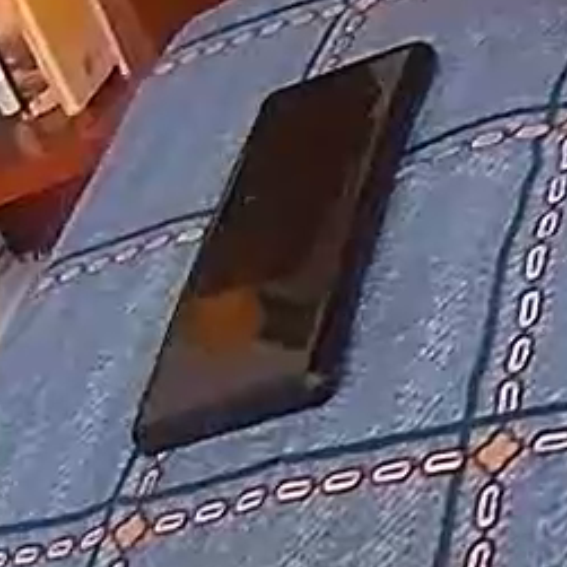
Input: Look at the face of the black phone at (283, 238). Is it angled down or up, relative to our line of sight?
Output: up
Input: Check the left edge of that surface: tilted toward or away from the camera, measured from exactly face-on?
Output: away
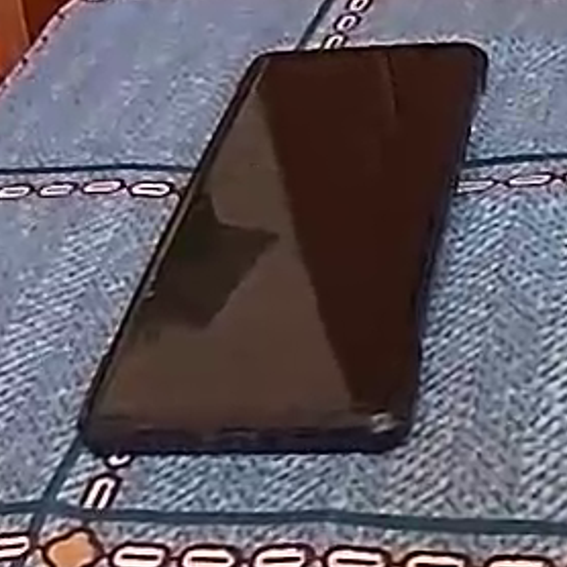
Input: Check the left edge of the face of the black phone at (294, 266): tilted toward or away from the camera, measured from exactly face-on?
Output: away
